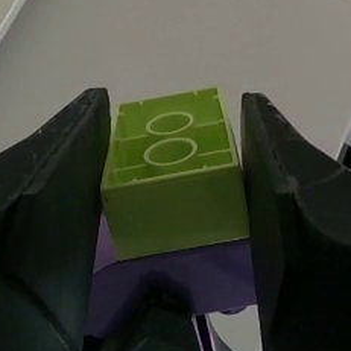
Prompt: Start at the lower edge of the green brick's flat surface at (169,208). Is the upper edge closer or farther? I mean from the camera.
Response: Closer

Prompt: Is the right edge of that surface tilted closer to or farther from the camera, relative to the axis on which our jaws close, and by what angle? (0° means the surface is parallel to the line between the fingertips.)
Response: Farther from the camera by 6 degrees

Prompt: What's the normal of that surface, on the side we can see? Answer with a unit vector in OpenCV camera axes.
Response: (0.05, 0.54, -0.84)

